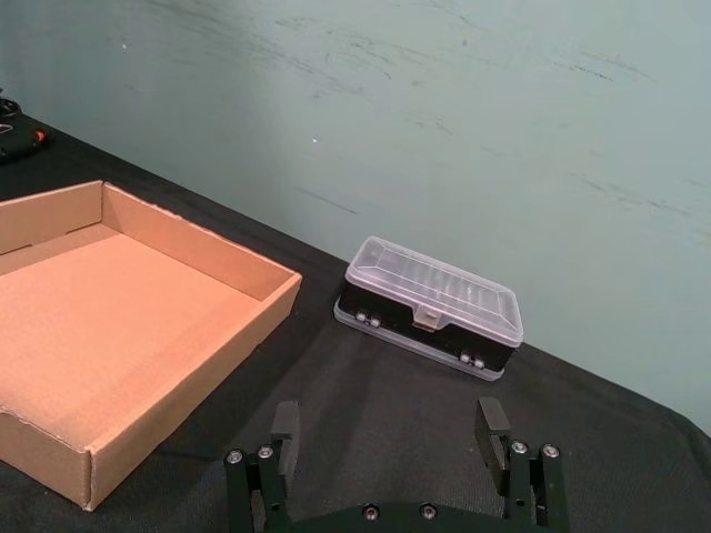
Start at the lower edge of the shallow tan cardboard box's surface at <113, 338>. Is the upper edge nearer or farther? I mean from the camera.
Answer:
Farther
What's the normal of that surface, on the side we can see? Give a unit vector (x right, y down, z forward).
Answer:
x=0.31, y=-0.84, z=-0.45
